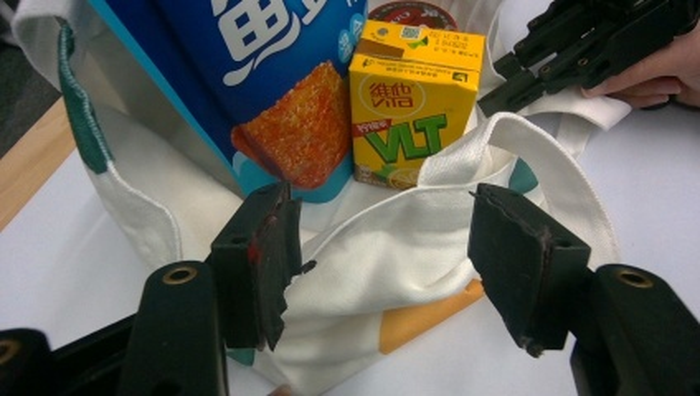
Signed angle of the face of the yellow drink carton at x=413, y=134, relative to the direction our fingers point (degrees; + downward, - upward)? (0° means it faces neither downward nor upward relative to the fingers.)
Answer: 43
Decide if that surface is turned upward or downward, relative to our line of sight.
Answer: Downward.
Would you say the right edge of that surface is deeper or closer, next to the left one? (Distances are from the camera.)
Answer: Closer.
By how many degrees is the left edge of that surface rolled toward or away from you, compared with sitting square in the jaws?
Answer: 14° away from me.
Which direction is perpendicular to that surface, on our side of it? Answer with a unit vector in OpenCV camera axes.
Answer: x=-0.24, y=0.85, z=-0.47
